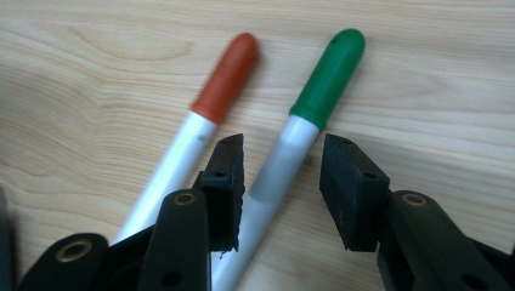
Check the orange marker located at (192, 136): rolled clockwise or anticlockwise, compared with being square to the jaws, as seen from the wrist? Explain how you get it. Ends: upper (254, 37); lower (125, 244)
Axis, lower to upper (right, down, forward): [0.52, -0.85, 0.05]
Fingers: [-0.01, -0.31, 0.95]
Result: clockwise
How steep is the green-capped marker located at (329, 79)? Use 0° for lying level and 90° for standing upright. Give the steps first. Ends: upper (357, 30); lower (305, 122)
Axis, lower to upper (right, down, forward): [0.49, -0.87, 0.04]
Up: [-0.24, -0.20, -0.95]
Result: 1°
